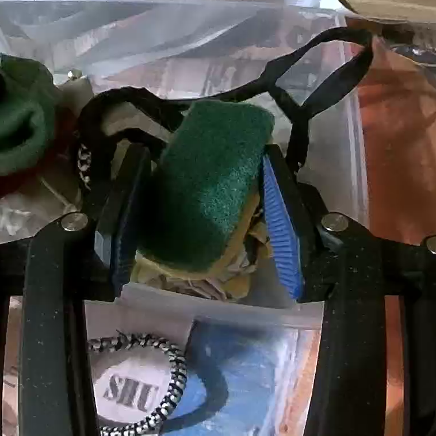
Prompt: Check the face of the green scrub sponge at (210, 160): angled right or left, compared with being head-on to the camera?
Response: left

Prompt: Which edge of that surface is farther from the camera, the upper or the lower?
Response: the upper edge

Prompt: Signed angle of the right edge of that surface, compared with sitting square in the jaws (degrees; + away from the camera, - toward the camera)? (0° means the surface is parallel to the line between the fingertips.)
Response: -11

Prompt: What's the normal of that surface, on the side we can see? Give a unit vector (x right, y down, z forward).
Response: [-0.15, -0.37, -0.92]

